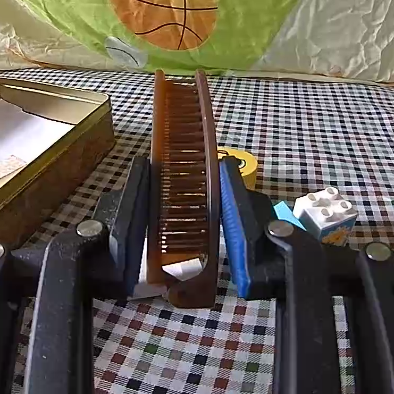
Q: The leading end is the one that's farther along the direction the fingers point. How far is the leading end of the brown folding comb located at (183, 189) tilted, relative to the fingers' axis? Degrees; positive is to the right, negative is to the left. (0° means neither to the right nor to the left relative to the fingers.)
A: 0
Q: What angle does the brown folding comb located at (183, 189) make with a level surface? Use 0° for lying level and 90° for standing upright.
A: 28°
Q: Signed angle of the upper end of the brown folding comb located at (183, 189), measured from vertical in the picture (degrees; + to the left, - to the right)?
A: 0
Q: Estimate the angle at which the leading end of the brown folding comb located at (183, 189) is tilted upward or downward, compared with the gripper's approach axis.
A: 34° up
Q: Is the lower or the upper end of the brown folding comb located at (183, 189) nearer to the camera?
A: Lower
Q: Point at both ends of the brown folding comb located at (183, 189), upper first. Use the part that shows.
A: (183, 69) and (183, 308)
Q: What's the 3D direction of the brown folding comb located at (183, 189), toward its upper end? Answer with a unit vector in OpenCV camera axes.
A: [-0.02, -0.94, 0.35]
